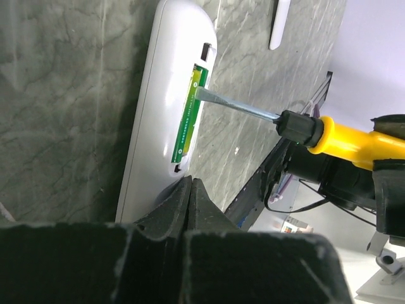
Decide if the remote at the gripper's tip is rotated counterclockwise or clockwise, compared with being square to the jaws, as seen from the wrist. Clockwise
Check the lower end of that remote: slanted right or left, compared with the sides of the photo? Left
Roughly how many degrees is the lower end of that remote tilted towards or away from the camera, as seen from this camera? Away by 12°
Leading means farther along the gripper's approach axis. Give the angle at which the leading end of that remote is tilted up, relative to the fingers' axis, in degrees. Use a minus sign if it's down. 55
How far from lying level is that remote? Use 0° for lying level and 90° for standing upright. 2°
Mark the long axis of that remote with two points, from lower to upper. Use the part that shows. column 140, row 226 and column 191, row 0
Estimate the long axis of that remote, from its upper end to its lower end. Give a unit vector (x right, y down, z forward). (-0.26, 0.93, 0.26)
